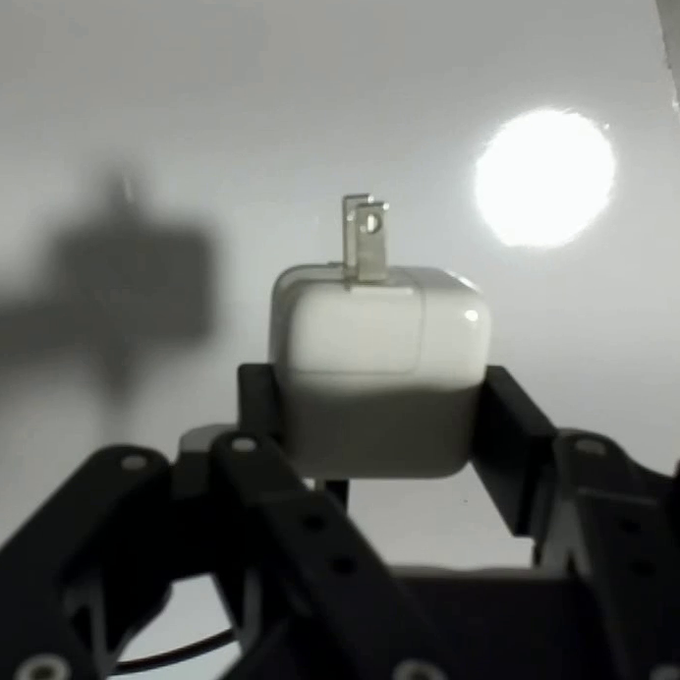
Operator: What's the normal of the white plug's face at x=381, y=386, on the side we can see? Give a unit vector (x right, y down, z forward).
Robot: (0.14, 0.28, -0.95)
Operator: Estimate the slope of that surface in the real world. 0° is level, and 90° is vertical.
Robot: 7 deg
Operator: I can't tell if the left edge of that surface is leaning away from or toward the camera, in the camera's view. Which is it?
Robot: toward the camera
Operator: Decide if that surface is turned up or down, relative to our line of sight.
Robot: down
